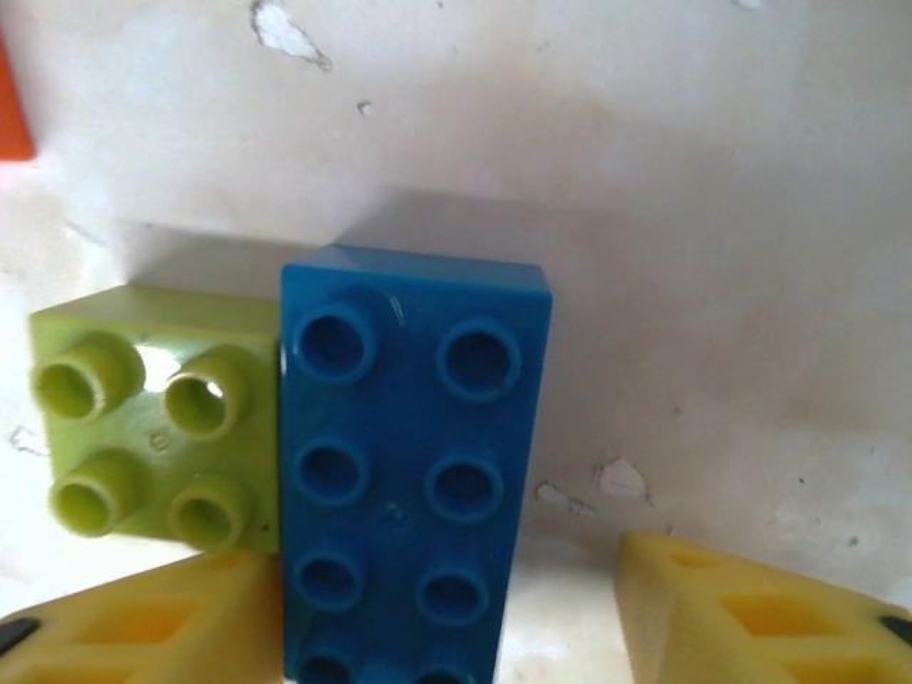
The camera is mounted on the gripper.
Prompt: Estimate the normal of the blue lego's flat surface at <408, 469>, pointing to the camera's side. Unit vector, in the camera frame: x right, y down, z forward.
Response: [-0.07, 0.29, -0.96]

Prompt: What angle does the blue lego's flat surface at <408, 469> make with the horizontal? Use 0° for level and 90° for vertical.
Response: 1 degree

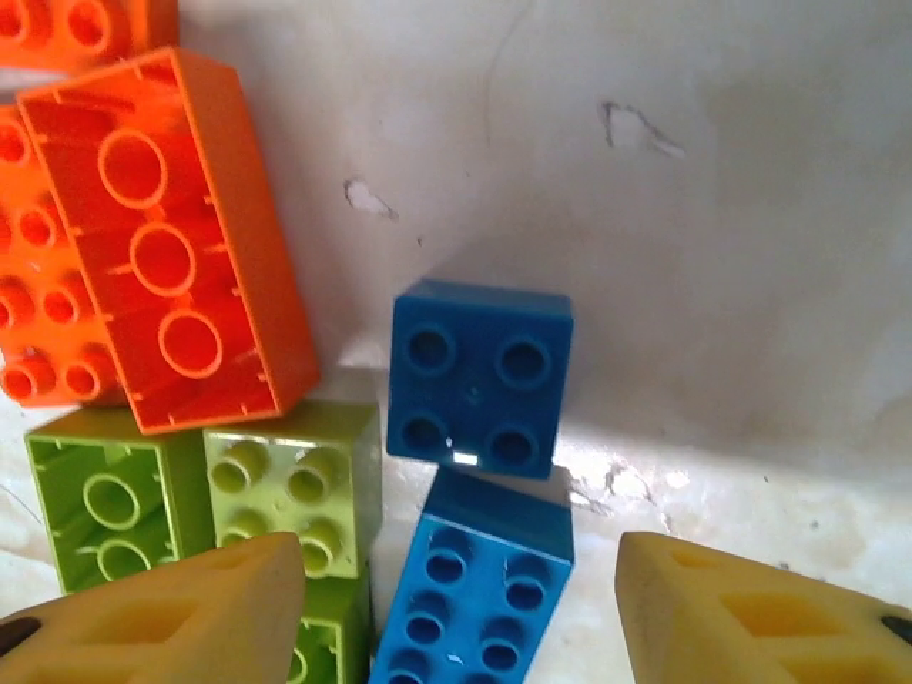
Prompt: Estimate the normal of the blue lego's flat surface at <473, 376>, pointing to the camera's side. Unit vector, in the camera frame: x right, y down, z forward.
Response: [-0.20, 0.23, -0.95]

